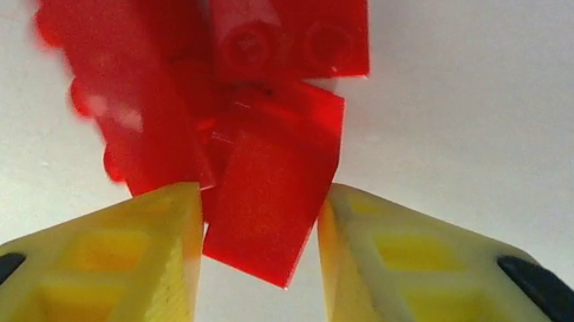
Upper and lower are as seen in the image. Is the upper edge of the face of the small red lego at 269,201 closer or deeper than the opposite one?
closer

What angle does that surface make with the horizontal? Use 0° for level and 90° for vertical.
4°

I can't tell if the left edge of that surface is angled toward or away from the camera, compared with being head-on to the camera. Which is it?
away

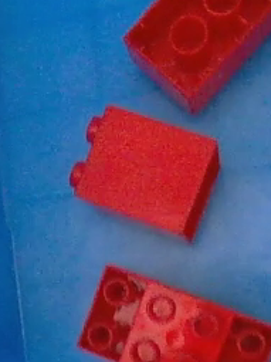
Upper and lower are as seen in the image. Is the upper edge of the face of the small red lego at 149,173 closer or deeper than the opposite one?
deeper

